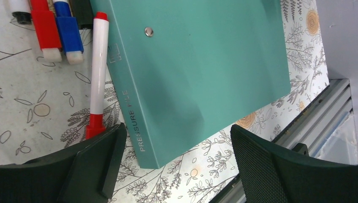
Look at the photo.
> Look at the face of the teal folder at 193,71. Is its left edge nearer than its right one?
Yes
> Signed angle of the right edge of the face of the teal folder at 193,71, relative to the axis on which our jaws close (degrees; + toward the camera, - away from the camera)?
-34
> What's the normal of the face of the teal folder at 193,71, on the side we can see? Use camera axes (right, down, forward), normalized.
(0.55, 0.02, -0.83)
